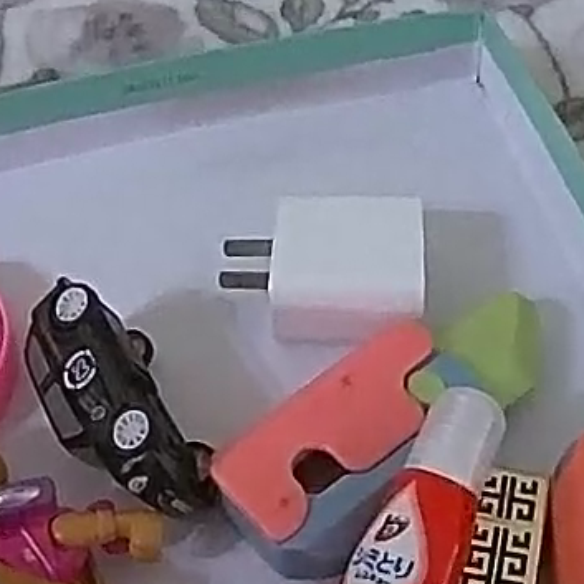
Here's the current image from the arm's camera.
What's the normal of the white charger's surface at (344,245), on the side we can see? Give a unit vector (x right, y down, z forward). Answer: x=-0.07, y=-0.60, z=-0.79
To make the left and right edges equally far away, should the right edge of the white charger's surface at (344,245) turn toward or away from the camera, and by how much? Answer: Turn it 2° away from the camera.
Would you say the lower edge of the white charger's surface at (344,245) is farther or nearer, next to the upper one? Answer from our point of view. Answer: Nearer.
